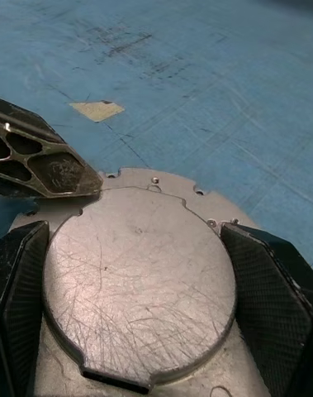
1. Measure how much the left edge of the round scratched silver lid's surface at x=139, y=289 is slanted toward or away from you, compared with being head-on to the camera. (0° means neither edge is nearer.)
toward me by 7°
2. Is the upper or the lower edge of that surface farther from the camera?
the upper edge
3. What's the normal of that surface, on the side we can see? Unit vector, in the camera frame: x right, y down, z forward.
x=0.14, y=-0.67, z=-0.73
